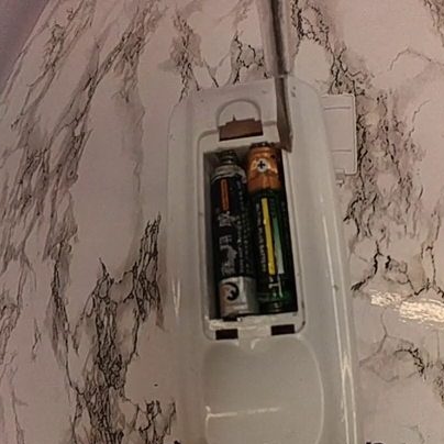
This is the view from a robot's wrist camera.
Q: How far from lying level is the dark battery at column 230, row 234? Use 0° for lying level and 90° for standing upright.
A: 2°
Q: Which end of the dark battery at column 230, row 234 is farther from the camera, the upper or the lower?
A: the upper end
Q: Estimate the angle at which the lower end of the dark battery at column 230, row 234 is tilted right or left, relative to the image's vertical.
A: 4° right
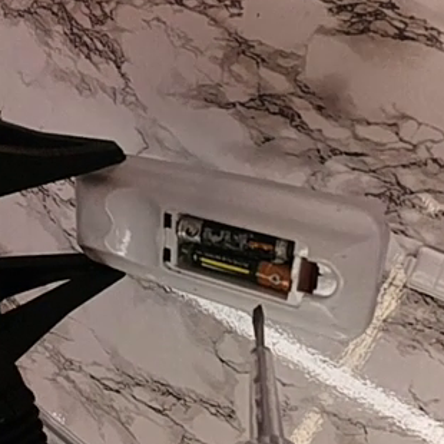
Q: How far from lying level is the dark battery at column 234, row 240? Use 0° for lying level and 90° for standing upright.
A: 2°
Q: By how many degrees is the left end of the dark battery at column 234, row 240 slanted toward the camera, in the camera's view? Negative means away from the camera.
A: -25
